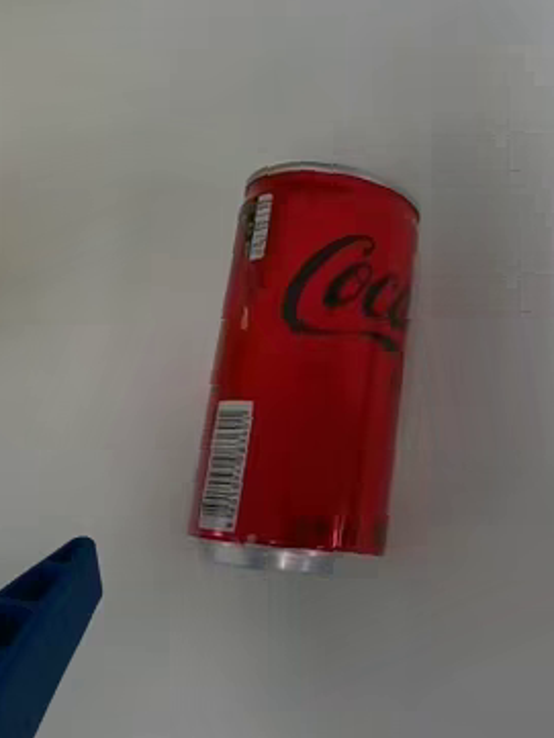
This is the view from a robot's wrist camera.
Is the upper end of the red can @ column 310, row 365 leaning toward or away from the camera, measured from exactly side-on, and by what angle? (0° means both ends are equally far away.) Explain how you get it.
Ends: upper column 335, row 167; lower column 285, row 569
Axis, lower to upper (right, down, forward): x=0.13, y=-0.98, z=0.16
Result: away by 10°
